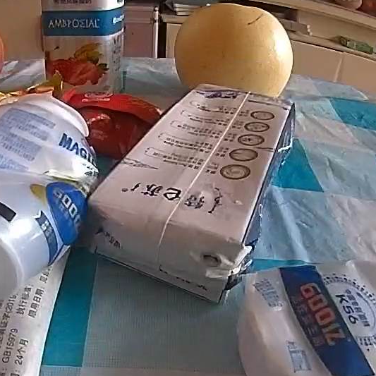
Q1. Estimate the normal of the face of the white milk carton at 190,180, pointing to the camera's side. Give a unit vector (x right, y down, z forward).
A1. x=0.05, y=-0.83, z=-0.55

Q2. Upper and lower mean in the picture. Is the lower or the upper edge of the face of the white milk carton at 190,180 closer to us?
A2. lower

